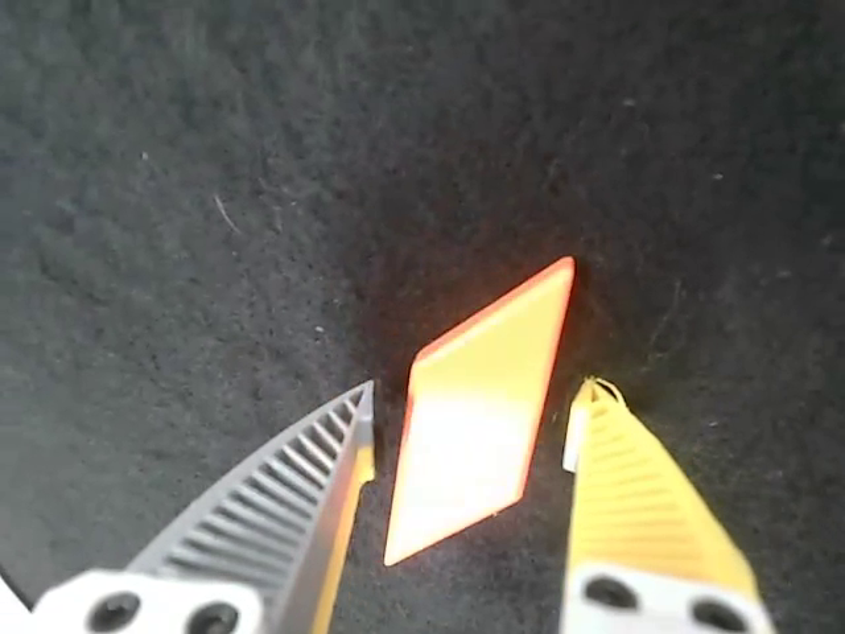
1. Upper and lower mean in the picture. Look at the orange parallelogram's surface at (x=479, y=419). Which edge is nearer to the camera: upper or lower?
The upper edge
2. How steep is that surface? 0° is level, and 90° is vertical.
2°
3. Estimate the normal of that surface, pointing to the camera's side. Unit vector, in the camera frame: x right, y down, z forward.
x=-0.12, y=0.41, z=-0.90
